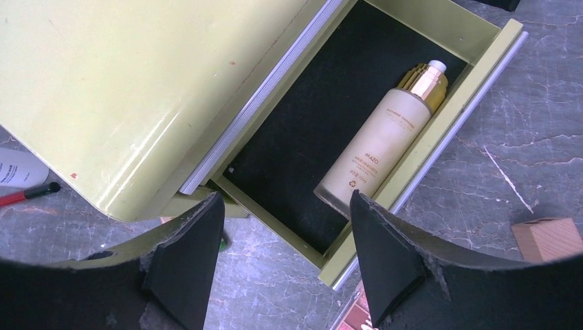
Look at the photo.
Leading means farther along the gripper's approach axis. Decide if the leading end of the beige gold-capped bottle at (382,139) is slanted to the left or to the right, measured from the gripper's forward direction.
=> To the right.
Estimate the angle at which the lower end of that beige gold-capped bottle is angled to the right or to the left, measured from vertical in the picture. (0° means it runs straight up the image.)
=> 39 deg to the left.
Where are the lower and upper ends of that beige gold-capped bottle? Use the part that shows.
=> (328,205) and (444,64)
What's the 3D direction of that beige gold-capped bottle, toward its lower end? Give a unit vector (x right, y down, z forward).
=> [-0.64, 0.77, -0.02]
